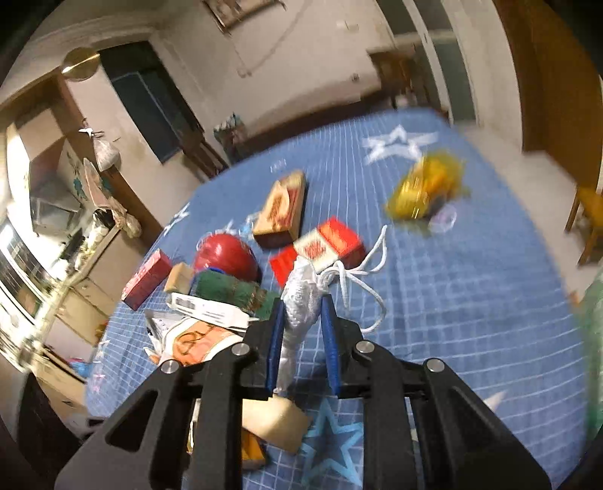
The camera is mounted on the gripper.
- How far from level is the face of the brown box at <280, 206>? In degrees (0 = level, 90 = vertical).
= 6 deg.
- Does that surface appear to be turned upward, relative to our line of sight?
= Yes.
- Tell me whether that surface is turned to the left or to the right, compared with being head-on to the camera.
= To the left.
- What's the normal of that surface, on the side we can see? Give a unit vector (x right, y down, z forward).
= x=-0.33, y=-0.70, z=-0.63
